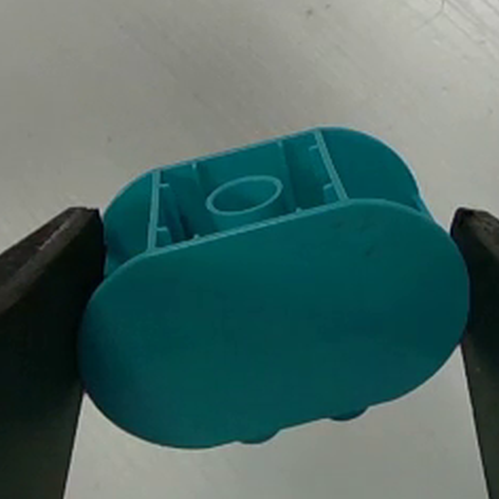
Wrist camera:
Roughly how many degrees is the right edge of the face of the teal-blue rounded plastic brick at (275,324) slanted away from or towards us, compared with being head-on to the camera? 7° away
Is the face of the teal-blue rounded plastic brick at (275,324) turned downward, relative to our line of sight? yes
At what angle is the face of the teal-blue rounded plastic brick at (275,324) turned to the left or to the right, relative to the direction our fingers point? 8° right
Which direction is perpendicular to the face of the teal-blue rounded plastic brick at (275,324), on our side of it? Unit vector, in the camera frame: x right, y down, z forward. x=0.08, y=0.44, z=-0.89
